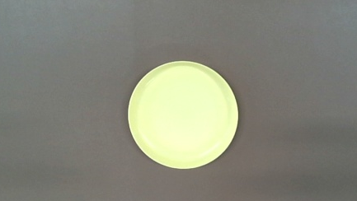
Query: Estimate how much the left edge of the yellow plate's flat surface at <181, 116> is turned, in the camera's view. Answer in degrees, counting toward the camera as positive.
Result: -2
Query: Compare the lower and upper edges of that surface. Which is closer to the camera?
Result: The upper edge
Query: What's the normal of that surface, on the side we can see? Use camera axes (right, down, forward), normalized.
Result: x=-0.05, y=0.16, z=-0.99
